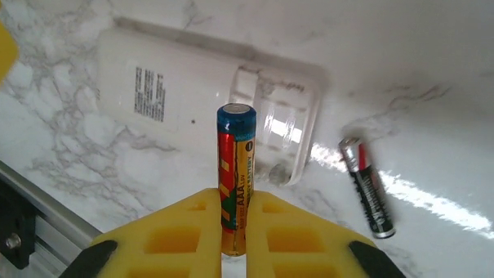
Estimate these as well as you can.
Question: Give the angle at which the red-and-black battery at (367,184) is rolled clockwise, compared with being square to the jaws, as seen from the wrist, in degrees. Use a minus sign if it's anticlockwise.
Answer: -23

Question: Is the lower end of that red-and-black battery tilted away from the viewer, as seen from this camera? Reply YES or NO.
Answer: YES

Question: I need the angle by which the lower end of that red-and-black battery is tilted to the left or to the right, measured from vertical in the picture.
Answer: 21 deg to the right.

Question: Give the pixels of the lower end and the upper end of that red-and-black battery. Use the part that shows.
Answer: (387,238) and (349,136)

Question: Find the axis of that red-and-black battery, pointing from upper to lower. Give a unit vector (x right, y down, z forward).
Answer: (0.35, 0.93, 0.14)

